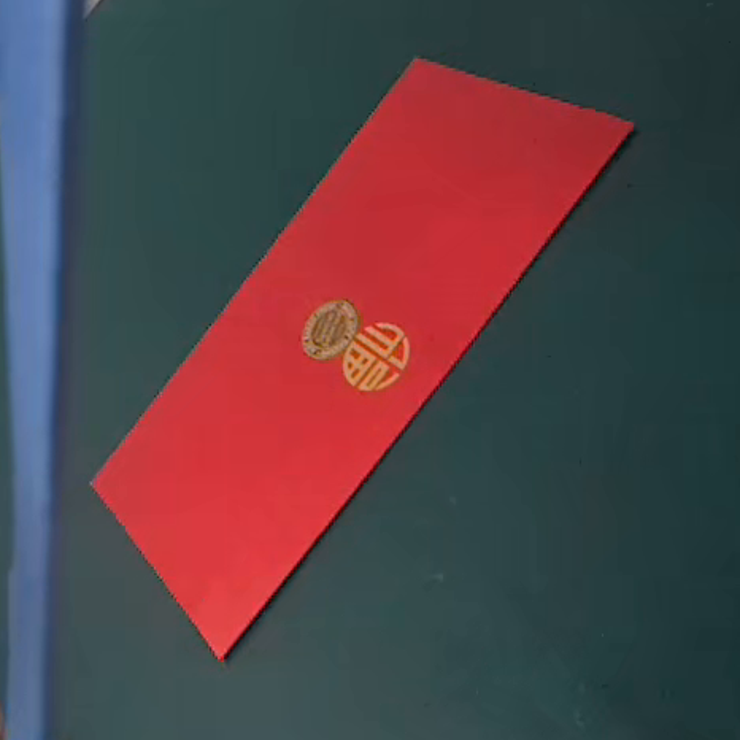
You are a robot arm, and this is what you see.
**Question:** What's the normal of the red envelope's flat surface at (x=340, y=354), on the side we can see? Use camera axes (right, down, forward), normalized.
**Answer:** [-0.50, -0.47, -0.73]

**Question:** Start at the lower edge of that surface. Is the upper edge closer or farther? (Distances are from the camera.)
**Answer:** Farther.

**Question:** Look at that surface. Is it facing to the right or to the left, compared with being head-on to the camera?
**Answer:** Left.

